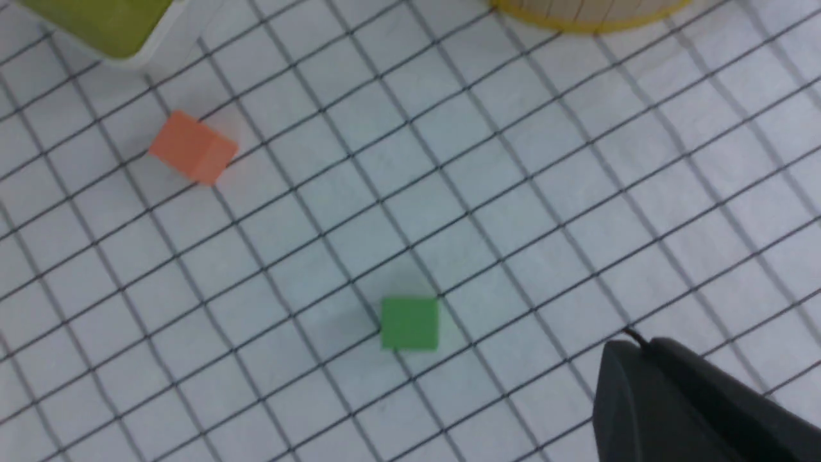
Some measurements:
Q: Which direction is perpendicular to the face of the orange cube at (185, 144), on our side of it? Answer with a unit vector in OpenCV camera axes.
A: x=-0.01, y=-0.17, z=-0.99
